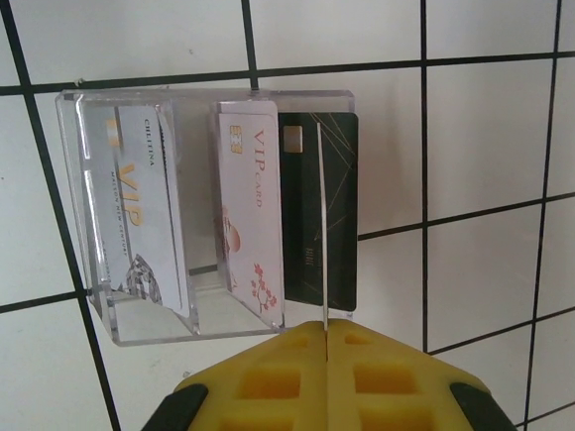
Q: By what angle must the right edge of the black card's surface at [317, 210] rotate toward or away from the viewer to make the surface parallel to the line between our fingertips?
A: turn it away from the viewer by 19 degrees
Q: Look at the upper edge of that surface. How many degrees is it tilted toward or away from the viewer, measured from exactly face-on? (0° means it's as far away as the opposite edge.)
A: toward by 16 degrees
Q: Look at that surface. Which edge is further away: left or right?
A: left
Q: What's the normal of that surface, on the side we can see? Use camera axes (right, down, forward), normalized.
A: x=-0.40, y=0.27, z=-0.88
